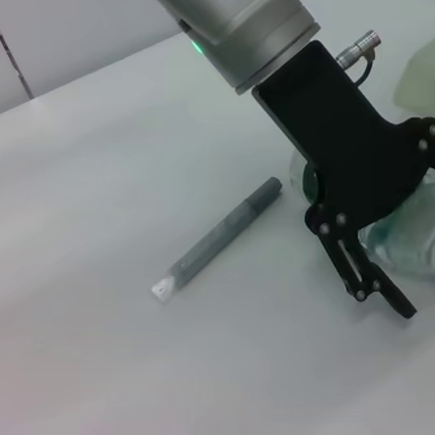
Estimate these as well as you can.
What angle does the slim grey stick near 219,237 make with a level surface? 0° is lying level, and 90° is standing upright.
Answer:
2 deg
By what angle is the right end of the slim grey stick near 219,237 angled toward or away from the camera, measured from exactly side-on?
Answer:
26 deg away
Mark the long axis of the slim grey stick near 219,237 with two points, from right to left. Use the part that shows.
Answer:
279,181 and 156,297
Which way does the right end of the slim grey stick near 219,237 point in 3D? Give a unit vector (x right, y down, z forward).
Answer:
(0.66, -0.60, 0.45)
